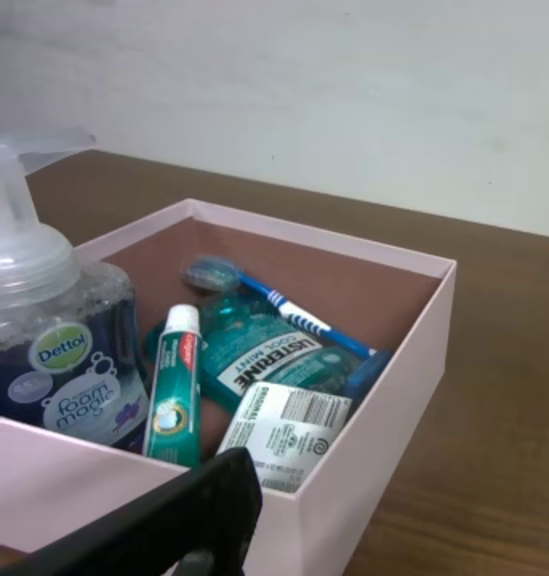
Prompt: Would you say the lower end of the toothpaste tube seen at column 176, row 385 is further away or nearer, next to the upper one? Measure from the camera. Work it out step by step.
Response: Ends: lower column 171, row 469; upper column 182, row 304
Axis, upper to lower (right, down, forward): (0.04, 0.77, -0.63)
Result: nearer

